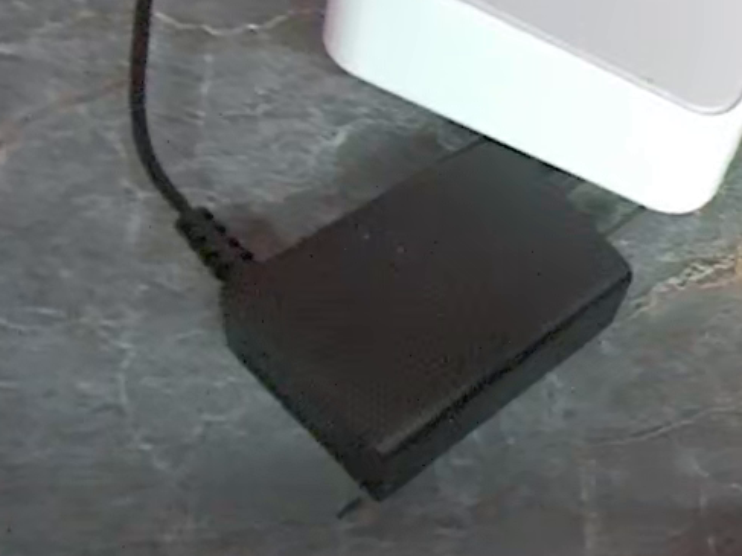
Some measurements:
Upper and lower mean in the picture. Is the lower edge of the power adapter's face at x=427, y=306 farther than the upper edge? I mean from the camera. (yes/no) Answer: no
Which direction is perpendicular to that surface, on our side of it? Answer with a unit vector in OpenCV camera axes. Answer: x=0.04, y=-0.39, z=-0.92
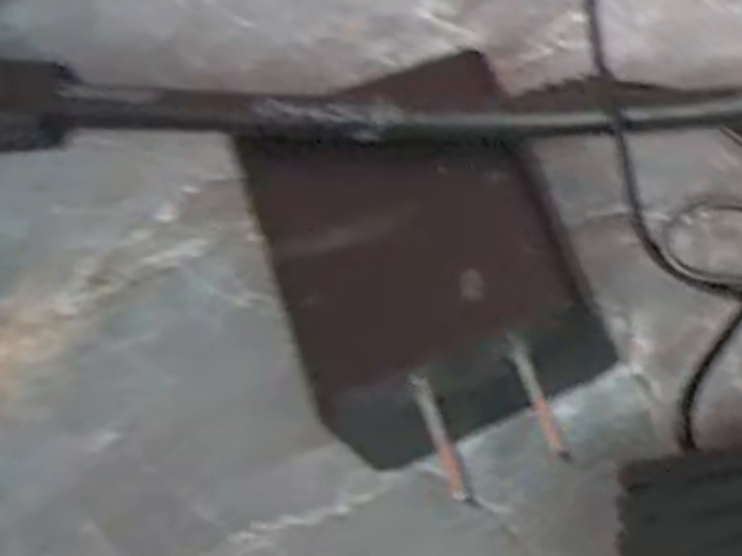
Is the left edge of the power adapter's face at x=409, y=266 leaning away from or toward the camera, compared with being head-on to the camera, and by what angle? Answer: away by 22°
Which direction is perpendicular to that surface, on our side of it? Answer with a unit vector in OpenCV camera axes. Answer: x=-0.35, y=-0.44, z=-0.83
